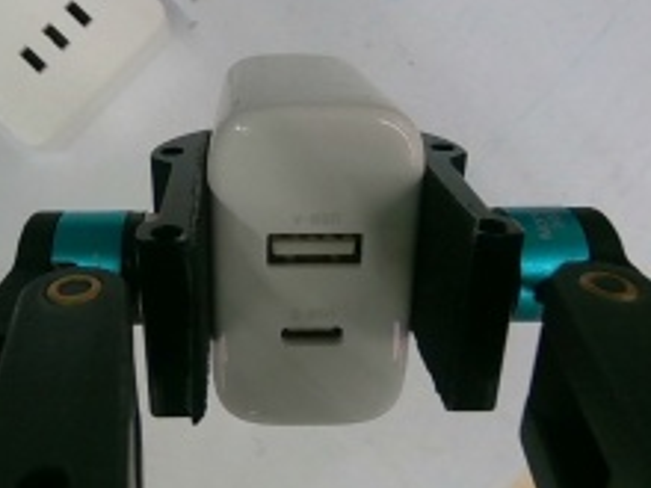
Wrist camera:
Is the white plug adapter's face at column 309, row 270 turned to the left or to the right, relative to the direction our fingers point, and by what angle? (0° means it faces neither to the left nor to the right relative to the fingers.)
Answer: right by 1 degree
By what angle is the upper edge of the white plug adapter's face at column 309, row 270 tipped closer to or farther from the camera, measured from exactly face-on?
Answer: closer by 23 degrees
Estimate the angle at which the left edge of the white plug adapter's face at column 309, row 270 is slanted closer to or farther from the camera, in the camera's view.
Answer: closer by 8 degrees
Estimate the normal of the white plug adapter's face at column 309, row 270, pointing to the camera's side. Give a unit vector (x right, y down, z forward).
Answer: x=0.15, y=0.36, z=-0.92
